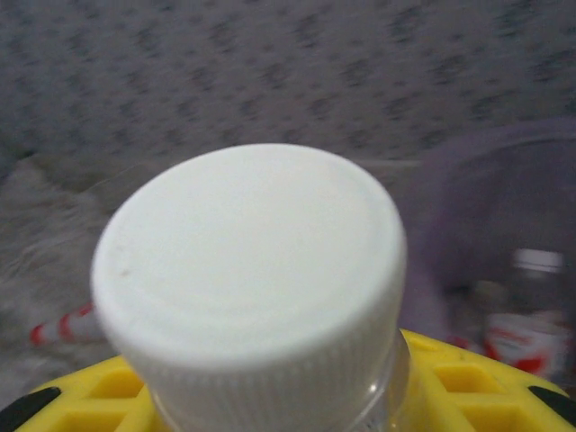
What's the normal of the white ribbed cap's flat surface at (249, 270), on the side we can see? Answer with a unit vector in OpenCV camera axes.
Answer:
[-0.06, -0.66, -0.75]
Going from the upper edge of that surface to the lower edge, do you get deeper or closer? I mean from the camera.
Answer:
Closer
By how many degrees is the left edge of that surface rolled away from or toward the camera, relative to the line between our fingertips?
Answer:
Away by 2°
